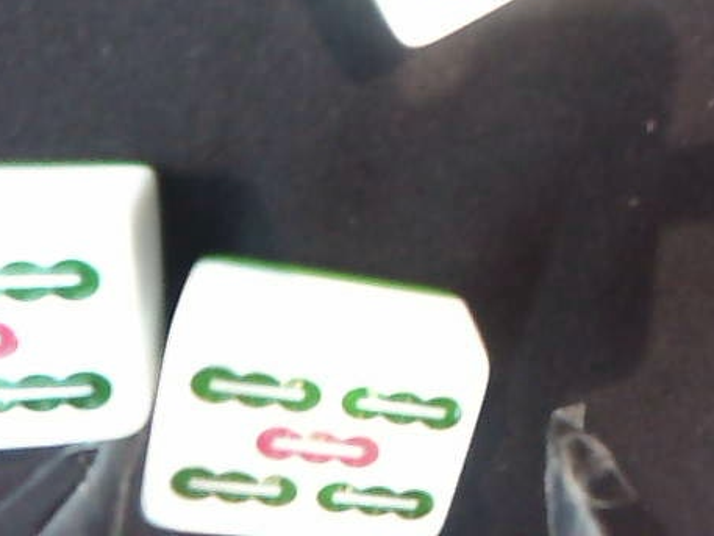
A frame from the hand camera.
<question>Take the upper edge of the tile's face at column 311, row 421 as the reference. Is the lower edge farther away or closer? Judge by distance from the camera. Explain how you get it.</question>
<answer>Normal (right, down, forward): x=0.07, y=0.42, z=-0.90
Result: Farther away</answer>
